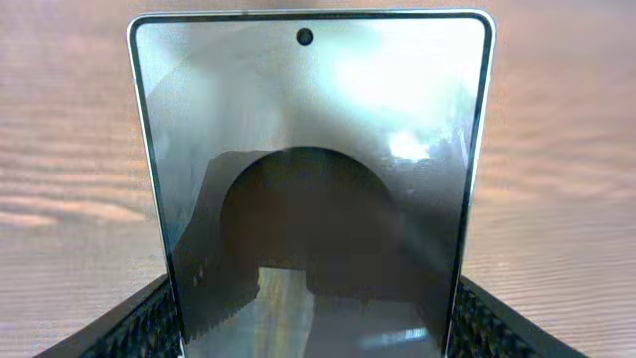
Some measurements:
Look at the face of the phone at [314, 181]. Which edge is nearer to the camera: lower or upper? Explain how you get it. Normal (right, down, forward): x=-0.01, y=0.29, z=-0.96
Result: the upper edge
